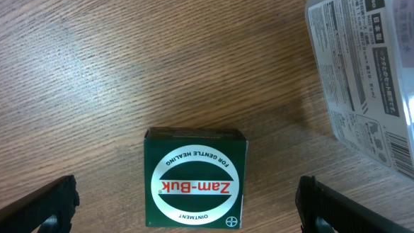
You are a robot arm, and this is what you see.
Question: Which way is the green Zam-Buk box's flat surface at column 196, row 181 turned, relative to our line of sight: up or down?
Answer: Down.

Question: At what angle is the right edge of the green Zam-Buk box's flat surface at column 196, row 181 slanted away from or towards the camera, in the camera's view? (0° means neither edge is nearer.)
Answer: Away from the camera by 2 degrees.

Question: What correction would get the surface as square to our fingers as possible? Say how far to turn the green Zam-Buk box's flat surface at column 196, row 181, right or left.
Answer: 0 degrees.

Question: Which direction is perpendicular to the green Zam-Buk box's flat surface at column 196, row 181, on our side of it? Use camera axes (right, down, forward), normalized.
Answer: (0.08, 0.24, -0.97)

